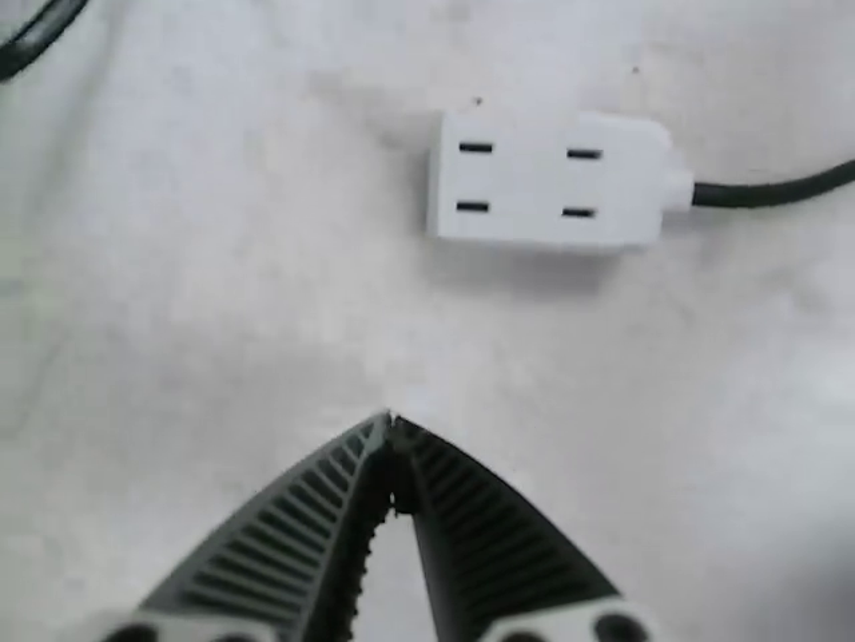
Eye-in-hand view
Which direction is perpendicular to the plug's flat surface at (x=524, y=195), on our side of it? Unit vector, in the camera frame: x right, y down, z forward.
(0.04, 0.19, -0.98)
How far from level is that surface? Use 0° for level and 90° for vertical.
9 degrees
